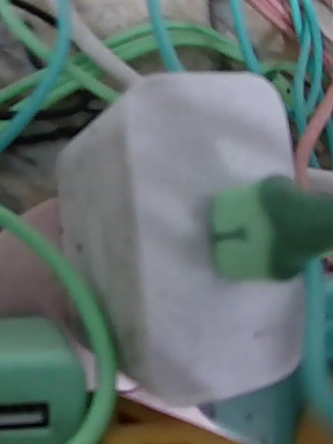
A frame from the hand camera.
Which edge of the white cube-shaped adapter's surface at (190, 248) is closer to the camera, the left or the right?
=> left
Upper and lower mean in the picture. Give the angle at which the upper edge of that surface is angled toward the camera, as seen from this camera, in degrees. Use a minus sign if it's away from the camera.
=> 0
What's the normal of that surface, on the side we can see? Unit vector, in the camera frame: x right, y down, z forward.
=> (0.36, -0.05, -0.93)
